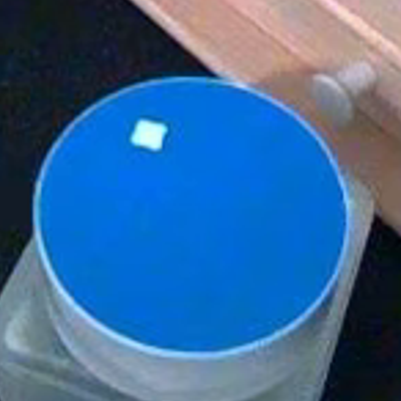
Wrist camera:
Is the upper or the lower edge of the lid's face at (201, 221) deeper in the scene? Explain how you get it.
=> Normal (right, down, forward): [0.02, -0.52, -0.85]
Result: Upper.
